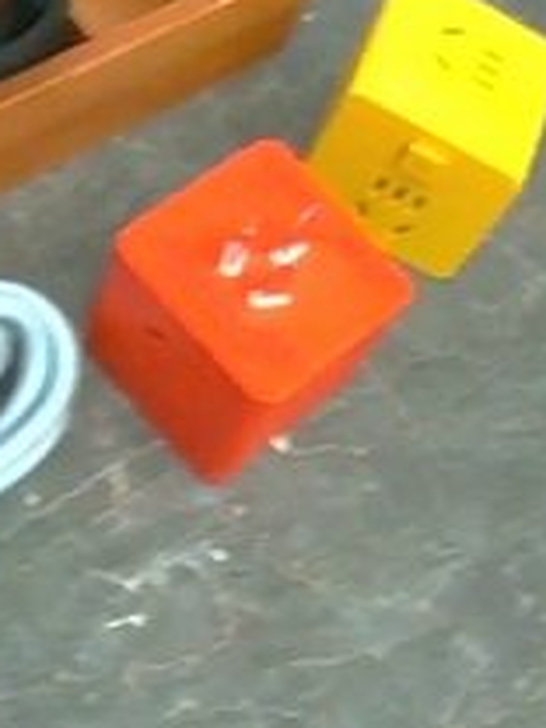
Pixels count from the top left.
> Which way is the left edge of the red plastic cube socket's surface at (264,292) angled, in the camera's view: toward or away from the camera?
toward
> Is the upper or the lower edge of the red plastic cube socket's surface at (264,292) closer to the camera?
lower
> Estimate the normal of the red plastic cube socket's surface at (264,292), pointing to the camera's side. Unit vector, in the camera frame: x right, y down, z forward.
x=0.27, y=-0.43, z=-0.86
